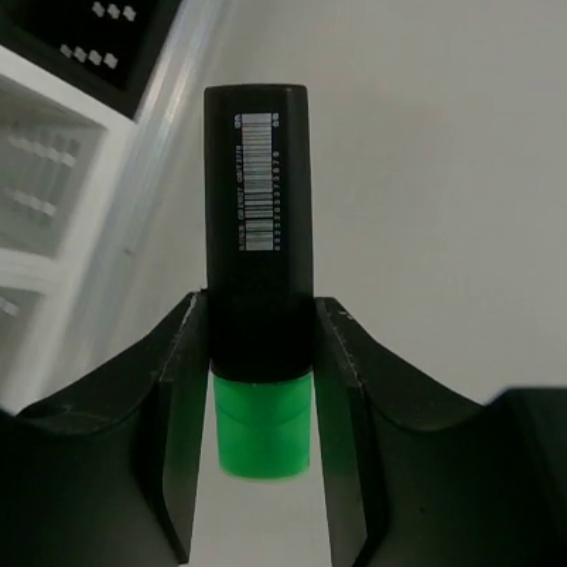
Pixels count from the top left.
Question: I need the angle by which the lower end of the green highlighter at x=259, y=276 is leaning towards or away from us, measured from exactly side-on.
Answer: Away from us by 19 degrees

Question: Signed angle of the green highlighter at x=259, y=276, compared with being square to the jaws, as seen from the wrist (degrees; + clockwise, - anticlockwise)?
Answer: -3

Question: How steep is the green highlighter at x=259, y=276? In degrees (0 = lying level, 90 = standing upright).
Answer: 13 degrees

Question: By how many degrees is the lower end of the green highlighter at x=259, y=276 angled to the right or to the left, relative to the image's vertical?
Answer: To the right by 3 degrees

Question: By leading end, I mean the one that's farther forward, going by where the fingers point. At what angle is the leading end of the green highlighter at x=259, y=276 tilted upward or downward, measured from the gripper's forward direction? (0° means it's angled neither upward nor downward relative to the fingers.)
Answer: Upward by 53 degrees

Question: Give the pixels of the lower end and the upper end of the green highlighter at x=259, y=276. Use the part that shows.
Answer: x=270, y=478 and x=250, y=85

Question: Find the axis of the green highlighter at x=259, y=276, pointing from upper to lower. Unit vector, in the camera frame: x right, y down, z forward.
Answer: [0.04, 0.95, 0.30]

